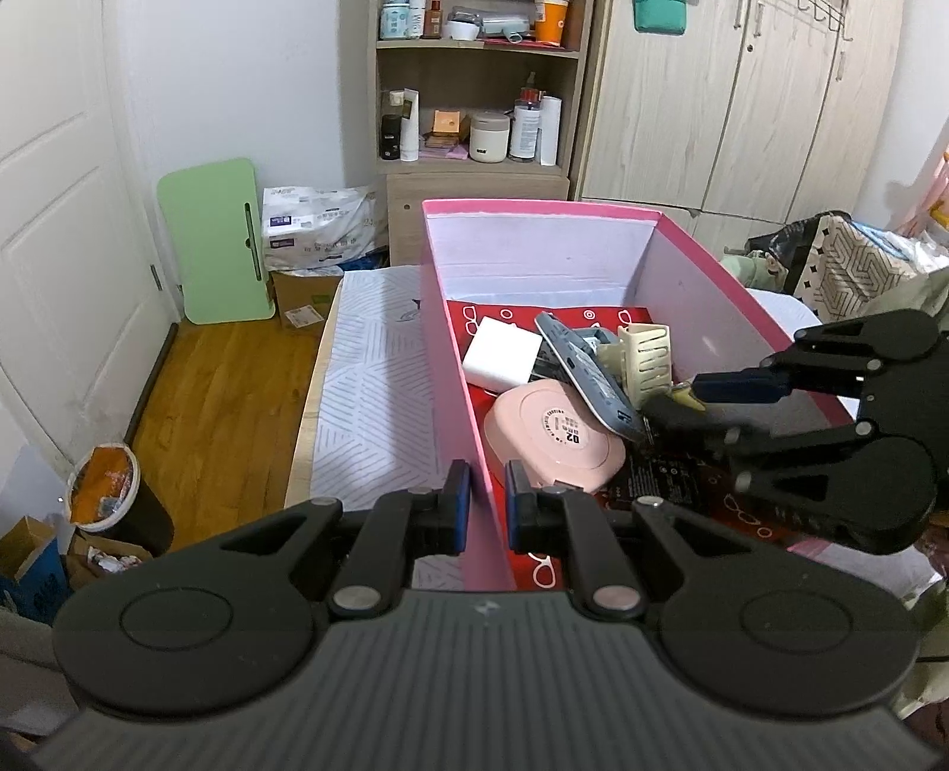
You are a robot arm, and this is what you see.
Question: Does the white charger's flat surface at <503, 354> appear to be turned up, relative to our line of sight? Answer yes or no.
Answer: yes

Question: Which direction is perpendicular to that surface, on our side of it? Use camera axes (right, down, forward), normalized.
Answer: x=0.12, y=-0.53, z=-0.84

